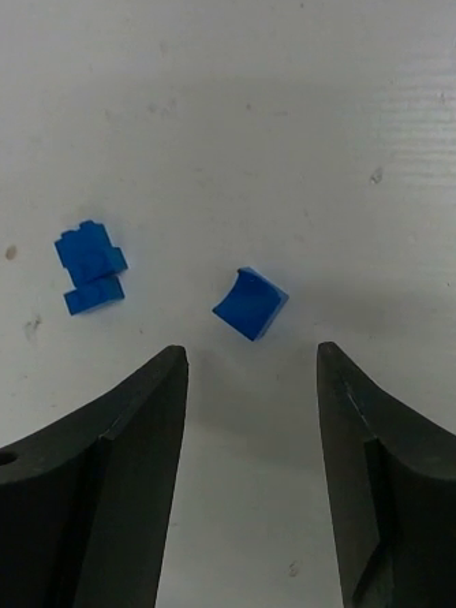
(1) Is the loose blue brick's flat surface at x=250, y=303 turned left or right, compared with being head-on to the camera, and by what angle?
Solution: Left by 20 degrees
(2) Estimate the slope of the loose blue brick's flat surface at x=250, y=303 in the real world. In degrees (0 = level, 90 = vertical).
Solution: 9 degrees
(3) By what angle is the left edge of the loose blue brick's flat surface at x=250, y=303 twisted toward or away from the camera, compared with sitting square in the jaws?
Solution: Away from the camera by 18 degrees
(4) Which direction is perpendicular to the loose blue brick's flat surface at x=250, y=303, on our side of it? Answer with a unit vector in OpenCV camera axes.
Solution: [-0.38, -0.05, -0.92]
